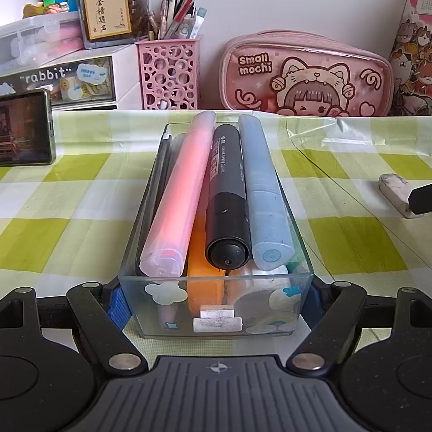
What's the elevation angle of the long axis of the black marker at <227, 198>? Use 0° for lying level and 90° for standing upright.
1 deg

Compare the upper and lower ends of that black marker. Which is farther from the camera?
Upper

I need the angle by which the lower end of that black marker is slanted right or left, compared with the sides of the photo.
1 deg right

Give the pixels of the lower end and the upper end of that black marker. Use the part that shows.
<228, 272> and <225, 124>

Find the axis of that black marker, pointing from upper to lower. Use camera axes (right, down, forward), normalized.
(-0.02, 0.59, -0.80)

